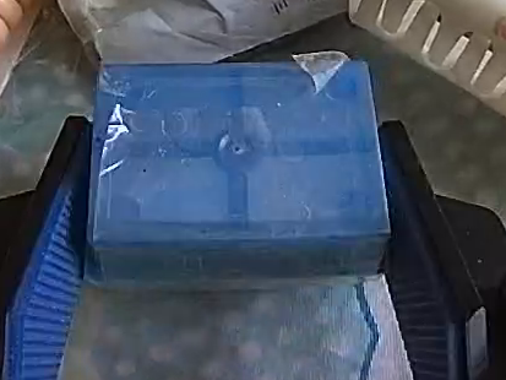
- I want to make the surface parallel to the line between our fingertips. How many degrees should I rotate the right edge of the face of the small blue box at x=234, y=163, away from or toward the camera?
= Turn it 3° away from the camera.
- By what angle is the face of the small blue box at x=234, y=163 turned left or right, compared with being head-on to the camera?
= 3° left.
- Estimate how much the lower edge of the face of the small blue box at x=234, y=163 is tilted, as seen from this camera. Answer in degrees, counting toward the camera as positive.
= 21
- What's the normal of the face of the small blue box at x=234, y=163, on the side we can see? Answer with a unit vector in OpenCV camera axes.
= x=-0.03, y=-0.32, z=-0.95
